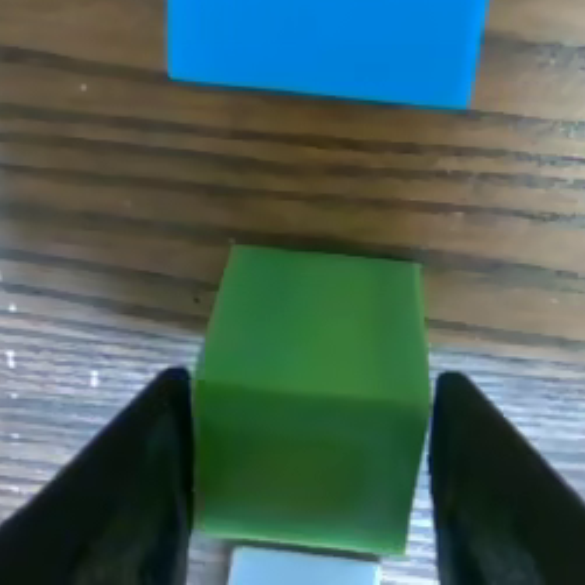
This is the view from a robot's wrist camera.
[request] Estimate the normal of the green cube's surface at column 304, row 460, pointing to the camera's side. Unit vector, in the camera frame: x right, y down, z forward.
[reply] x=-0.11, y=0.48, z=-0.87
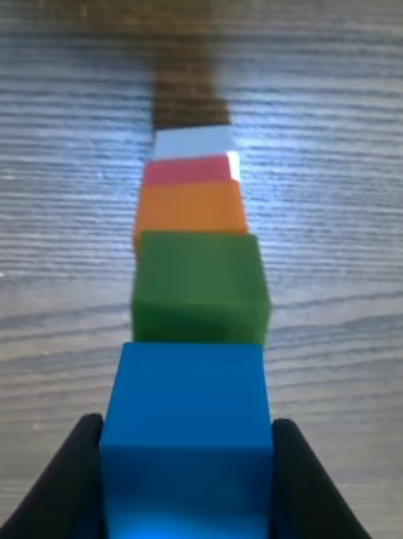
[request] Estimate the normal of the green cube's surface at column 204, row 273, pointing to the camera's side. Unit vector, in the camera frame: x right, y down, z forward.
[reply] x=0.05, y=-0.74, z=-0.67
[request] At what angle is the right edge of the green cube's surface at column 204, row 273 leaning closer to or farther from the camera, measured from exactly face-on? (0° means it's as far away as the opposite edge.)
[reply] farther by 5°
